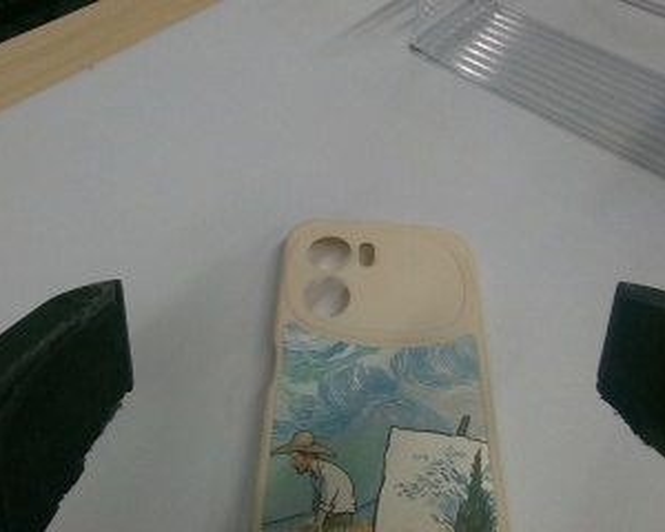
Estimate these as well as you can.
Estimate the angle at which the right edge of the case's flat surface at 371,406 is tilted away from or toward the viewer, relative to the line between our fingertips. away by 6 degrees
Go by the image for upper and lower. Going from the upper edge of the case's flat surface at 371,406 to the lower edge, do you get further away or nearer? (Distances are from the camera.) nearer
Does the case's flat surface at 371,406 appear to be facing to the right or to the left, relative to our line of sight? right
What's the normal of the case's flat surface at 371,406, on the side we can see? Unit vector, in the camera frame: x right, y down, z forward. [0.12, -0.58, -0.81]
